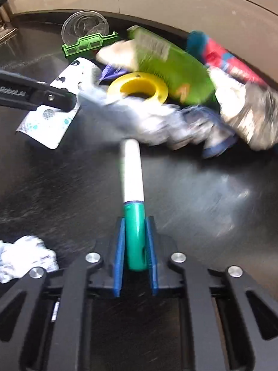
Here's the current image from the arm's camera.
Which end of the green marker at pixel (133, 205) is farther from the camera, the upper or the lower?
the upper end

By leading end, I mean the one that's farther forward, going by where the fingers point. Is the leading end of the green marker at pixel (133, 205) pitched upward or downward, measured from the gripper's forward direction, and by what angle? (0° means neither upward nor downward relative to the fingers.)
52° upward

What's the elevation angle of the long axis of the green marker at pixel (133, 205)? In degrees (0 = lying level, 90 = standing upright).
1°

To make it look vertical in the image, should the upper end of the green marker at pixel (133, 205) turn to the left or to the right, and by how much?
turn it 3° to the right

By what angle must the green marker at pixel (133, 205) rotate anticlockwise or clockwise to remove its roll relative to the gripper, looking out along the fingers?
turn it 4° clockwise

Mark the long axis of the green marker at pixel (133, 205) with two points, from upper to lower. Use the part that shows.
(130, 139) and (136, 270)

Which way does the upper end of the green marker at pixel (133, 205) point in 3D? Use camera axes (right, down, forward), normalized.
(-0.05, -0.93, 0.36)

